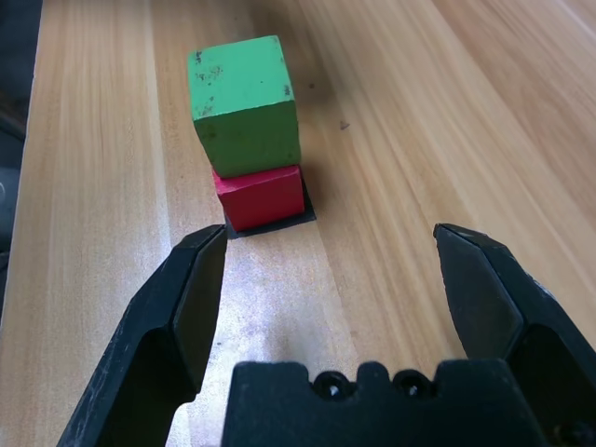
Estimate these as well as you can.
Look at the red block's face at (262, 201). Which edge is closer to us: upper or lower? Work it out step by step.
Normal (right, down, forward): (0.28, 0.82, -0.50)
Result: The upper edge.
